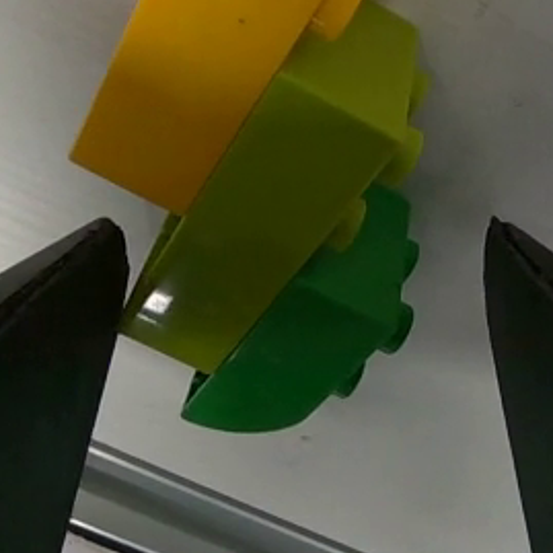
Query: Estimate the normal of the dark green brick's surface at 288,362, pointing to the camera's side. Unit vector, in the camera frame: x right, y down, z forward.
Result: (-0.14, 0.71, -0.69)
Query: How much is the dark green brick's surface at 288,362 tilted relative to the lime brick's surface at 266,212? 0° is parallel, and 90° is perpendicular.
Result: 0°
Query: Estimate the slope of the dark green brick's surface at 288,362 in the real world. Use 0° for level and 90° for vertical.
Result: 3°
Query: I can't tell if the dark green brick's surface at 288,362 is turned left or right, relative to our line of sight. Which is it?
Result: left
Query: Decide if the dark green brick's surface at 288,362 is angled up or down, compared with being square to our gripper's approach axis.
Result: up
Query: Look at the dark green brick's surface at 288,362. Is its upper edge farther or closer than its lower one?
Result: closer
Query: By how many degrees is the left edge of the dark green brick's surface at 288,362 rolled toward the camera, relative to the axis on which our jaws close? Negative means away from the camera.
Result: -5
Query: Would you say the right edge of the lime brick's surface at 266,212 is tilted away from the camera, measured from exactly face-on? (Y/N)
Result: N
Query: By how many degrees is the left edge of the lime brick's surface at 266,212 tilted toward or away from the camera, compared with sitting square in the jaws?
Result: 5° away
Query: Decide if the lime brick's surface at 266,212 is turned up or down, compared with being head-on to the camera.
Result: down
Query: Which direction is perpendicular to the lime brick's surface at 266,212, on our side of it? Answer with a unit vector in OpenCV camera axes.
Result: (-0.14, 0.71, -0.69)
